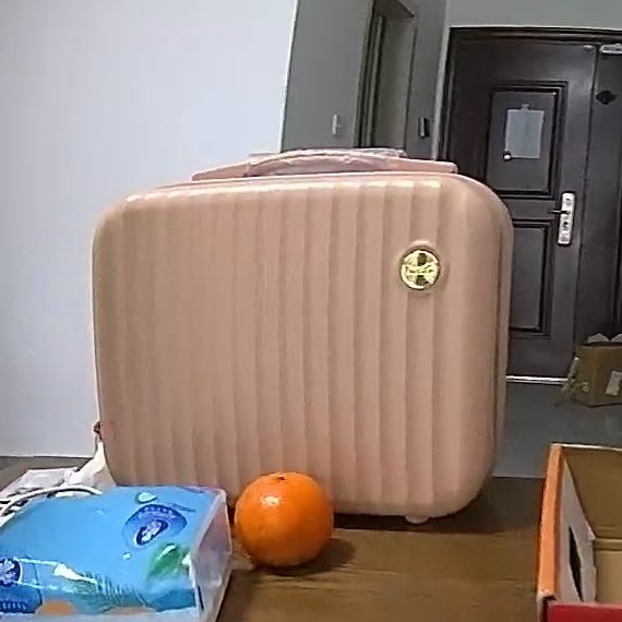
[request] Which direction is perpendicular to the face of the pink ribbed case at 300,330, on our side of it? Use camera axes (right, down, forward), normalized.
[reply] x=-0.32, y=0.10, z=-0.94
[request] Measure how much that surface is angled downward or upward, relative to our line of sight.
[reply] Down by 7 degrees
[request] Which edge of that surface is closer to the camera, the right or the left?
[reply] Right
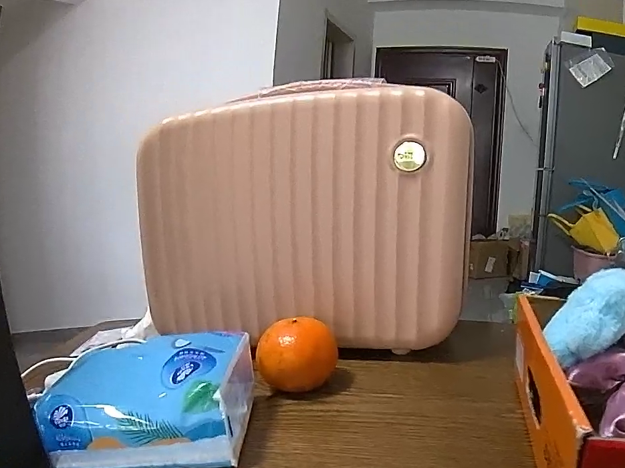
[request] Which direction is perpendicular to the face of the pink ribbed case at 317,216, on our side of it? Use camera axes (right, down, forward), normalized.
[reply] x=-0.28, y=0.13, z=-0.95
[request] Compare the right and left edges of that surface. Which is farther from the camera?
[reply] Left
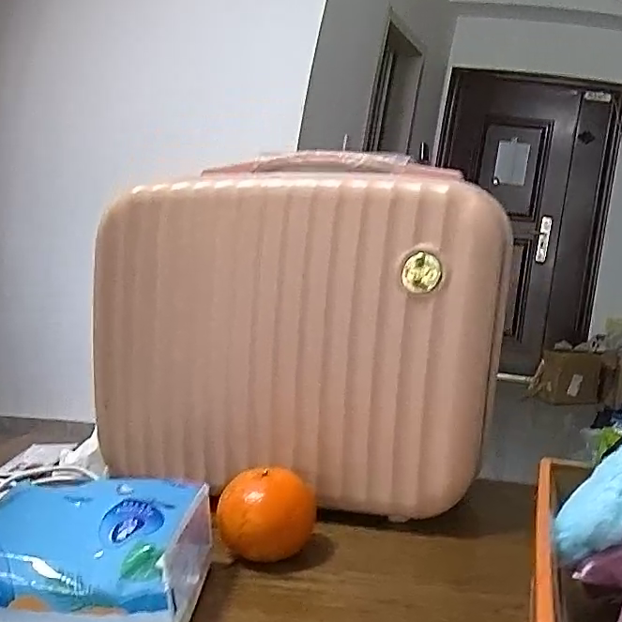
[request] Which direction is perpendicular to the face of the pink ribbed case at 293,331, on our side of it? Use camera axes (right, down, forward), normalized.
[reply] x=-0.33, y=0.09, z=-0.94
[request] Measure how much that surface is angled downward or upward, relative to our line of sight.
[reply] Down by 7 degrees
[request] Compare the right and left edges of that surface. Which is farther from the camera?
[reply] Left
